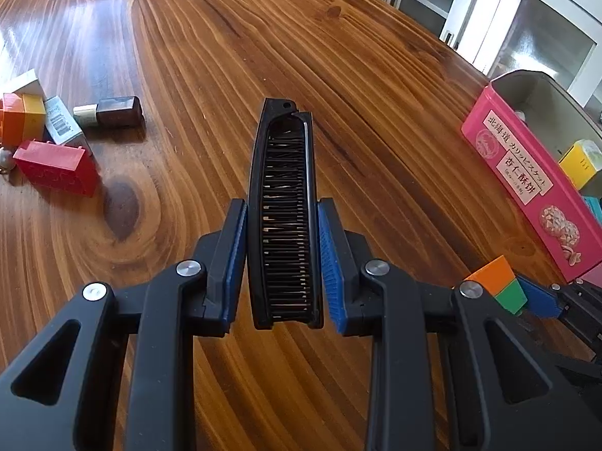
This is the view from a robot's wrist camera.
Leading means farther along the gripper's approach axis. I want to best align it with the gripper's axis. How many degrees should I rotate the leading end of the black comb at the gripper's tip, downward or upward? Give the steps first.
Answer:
Ends: upper (281, 98); lower (283, 329)
Axis, lower to upper (right, down, forward): x=-0.03, y=-0.93, z=0.35
Fingers: x=-0.08, y=-0.55, z=0.83
Result: Turn it 36° downward.
